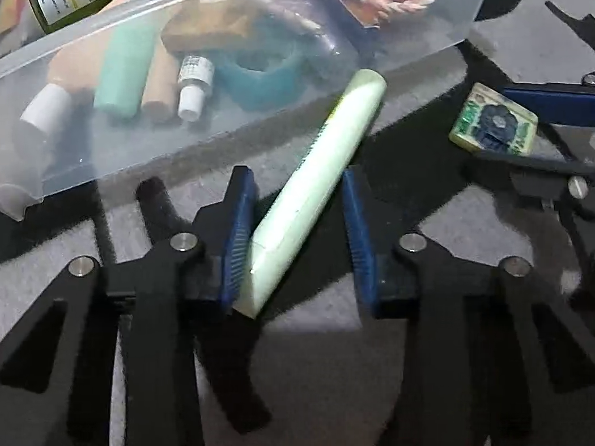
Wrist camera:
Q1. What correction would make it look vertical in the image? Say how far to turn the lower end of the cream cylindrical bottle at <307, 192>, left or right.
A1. Turn it right by 30°

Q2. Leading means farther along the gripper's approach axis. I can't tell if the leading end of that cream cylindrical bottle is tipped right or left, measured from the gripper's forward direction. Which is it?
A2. Right

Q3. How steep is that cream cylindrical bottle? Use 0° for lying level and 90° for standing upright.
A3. 0°

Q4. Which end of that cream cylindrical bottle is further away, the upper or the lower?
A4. The upper end

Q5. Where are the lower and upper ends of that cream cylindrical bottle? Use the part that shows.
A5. <236, 309> and <374, 71>

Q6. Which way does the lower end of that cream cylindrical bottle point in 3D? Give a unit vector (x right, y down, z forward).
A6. (-0.48, 0.84, -0.26)

